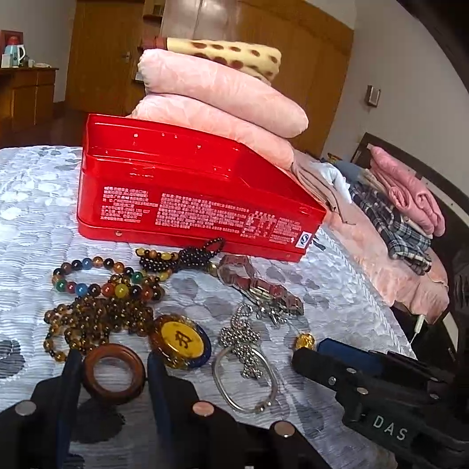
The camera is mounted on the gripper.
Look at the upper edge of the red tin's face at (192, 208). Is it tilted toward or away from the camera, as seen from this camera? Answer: toward
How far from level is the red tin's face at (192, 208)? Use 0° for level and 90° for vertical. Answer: 89°
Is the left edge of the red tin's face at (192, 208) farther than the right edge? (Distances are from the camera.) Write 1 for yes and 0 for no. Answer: 0
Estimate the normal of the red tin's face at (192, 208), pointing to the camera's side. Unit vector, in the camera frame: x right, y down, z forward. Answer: x=0.39, y=0.55, z=-0.74
